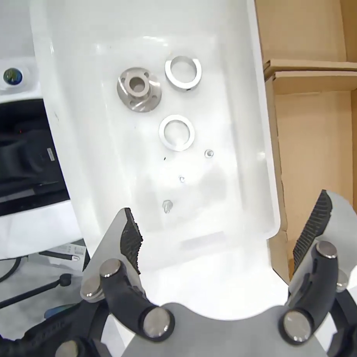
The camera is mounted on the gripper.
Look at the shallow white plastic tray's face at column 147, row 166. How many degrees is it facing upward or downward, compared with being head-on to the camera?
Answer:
2° downward.
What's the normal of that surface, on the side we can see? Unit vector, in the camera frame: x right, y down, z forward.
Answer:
[-0.01, 0.09, -1.00]
